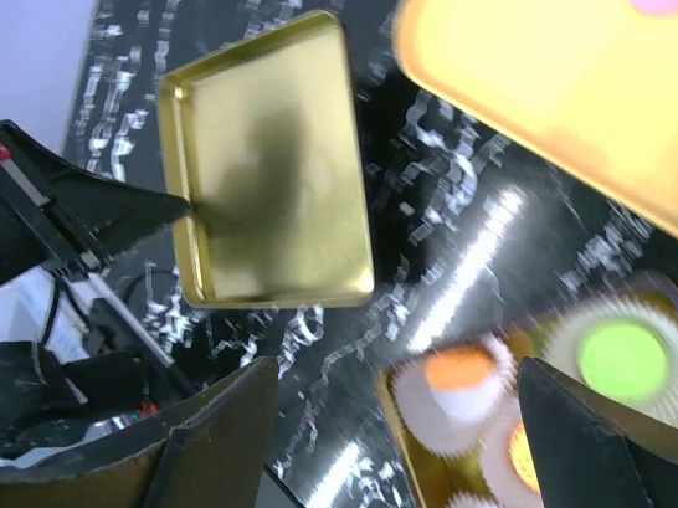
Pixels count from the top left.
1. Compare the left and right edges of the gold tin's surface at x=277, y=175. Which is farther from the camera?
the left edge
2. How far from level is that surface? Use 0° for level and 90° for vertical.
3°
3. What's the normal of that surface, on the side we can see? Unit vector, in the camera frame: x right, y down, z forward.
[-0.59, 0.08, -0.80]
